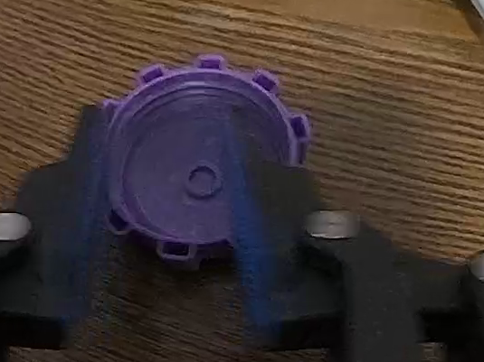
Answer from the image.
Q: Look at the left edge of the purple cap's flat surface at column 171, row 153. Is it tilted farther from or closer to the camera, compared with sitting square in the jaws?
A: farther from the camera
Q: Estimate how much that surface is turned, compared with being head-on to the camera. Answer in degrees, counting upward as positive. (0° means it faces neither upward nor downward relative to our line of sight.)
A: 21
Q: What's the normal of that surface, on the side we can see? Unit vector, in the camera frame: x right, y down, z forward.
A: x=-0.02, y=-0.31, z=-0.95
